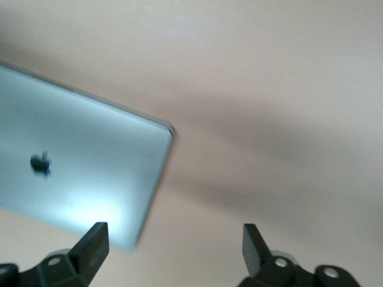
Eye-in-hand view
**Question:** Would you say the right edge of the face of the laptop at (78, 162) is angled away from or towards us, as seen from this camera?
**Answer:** towards us

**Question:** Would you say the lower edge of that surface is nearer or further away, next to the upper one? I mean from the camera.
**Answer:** further away

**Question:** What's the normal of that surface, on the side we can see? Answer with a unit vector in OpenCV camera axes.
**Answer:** x=-0.09, y=0.34, z=-0.94

